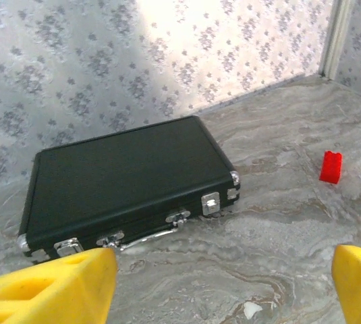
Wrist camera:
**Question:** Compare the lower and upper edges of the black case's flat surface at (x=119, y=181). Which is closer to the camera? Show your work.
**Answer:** Normal (right, down, forward): [-0.12, -0.75, -0.65]
Result: lower

